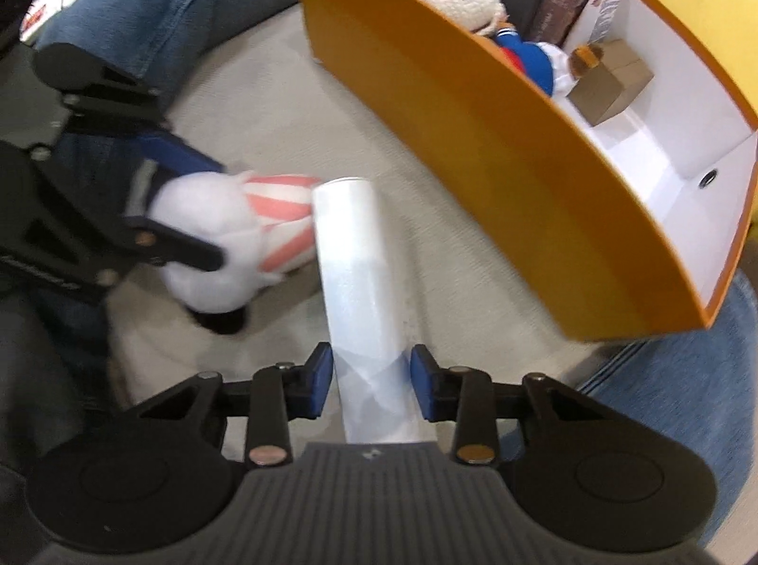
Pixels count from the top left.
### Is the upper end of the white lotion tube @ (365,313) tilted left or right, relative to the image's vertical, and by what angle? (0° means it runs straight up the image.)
Left by 7 degrees.

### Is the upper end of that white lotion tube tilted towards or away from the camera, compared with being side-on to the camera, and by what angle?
Away by 6 degrees.

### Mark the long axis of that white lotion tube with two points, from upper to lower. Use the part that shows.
(349,177) and (383,448)

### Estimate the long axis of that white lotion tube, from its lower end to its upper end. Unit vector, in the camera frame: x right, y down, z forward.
[-0.13, -0.98, 0.18]

